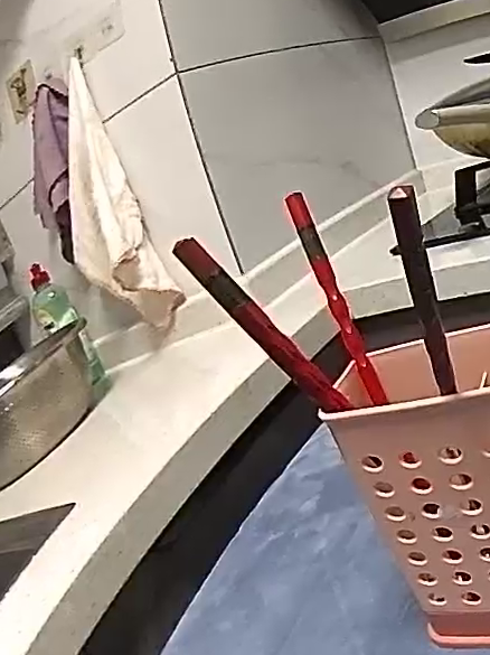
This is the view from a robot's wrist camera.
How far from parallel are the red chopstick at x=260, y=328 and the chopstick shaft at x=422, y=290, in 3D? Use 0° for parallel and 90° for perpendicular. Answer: 30 degrees
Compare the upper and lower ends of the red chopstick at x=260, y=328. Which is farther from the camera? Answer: The lower end
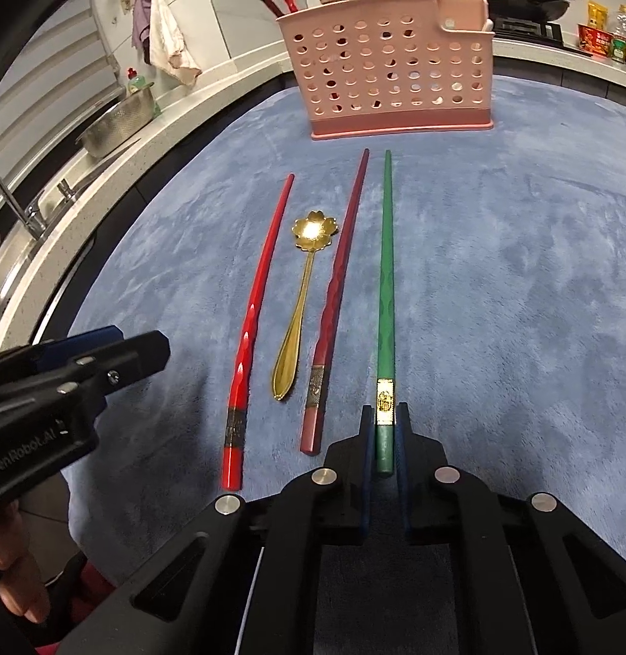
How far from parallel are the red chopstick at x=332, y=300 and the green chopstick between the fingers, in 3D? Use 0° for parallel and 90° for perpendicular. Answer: 3 degrees
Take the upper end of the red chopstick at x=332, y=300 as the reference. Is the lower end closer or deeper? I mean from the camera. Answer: Closer
